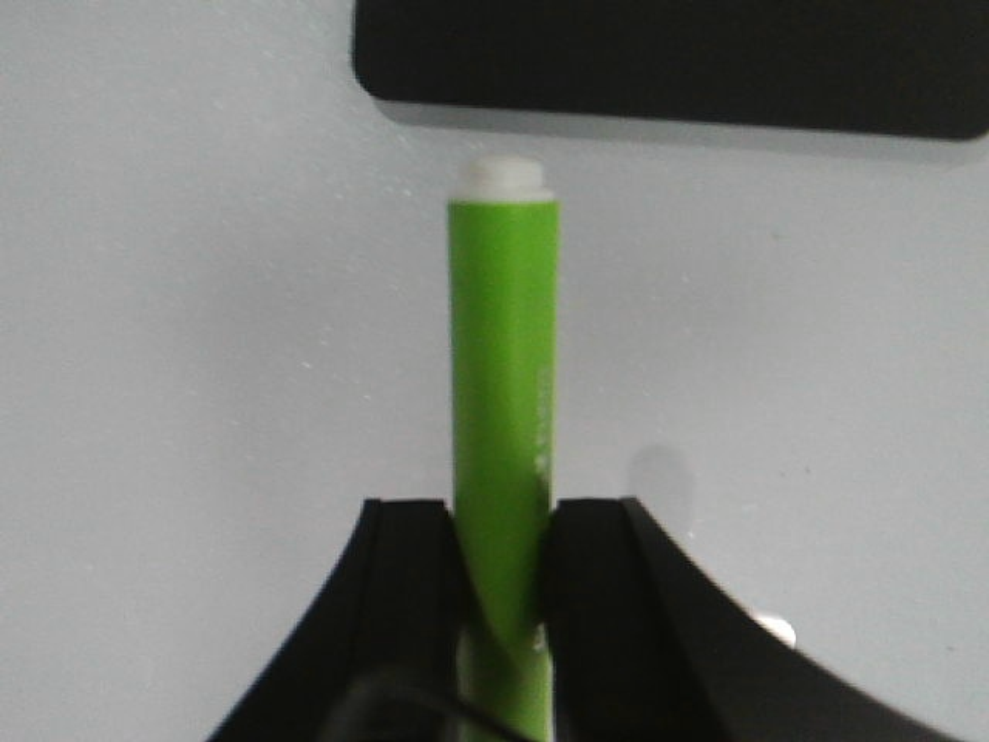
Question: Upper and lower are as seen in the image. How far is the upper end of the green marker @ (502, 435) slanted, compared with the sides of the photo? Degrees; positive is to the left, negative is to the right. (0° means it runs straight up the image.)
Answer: 0

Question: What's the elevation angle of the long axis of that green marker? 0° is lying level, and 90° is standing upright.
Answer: 10 deg

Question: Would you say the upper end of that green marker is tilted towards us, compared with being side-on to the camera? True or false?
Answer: true

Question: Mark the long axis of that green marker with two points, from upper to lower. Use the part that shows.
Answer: (501, 157) and (505, 739)

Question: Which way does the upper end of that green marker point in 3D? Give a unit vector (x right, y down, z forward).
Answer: [-0.01, -0.97, -0.23]

